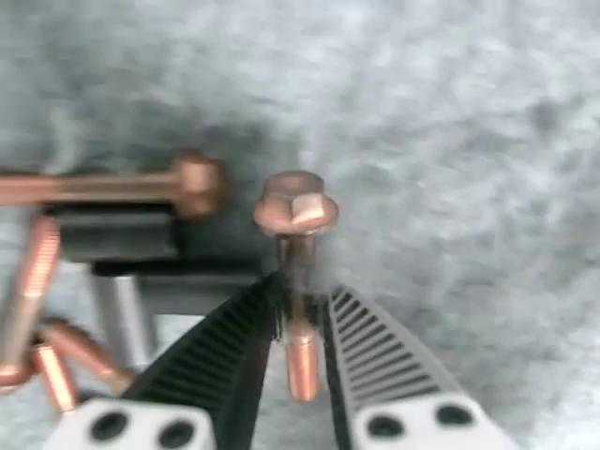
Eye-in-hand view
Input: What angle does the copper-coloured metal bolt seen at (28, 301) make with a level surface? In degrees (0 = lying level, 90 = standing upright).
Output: 2°
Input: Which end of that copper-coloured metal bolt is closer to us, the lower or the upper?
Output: upper
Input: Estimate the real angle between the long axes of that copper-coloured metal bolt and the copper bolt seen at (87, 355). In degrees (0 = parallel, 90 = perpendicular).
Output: 69°
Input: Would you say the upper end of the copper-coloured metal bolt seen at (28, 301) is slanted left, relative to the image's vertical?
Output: no
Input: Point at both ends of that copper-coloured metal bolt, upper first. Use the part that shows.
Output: (50, 216) and (6, 393)
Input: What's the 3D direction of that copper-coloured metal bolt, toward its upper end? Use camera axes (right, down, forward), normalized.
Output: [0.42, -0.84, -0.34]
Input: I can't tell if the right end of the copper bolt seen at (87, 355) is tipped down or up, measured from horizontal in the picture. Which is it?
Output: down
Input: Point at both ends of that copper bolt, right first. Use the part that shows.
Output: (128, 387) and (45, 323)
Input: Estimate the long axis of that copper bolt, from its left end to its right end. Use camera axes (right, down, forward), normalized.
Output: [0.69, 0.69, 0.22]
